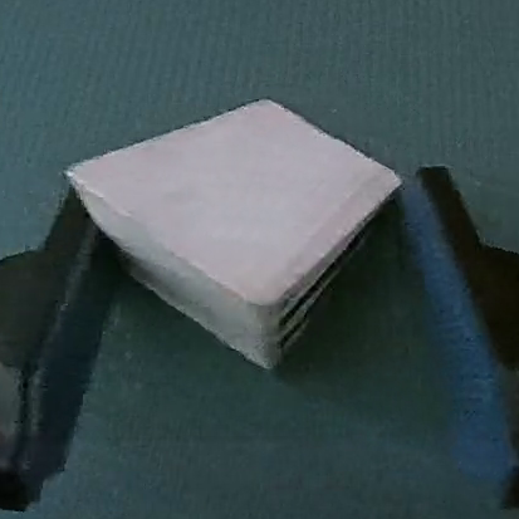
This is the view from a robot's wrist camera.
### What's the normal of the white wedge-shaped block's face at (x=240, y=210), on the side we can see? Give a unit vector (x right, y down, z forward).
x=0.15, y=-0.62, z=-0.77

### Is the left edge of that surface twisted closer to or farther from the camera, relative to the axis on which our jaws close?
closer to the camera

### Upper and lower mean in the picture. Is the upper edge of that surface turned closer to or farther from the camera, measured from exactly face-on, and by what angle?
42 degrees farther from the camera

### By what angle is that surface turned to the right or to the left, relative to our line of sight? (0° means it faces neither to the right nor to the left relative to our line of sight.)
10 degrees to the right

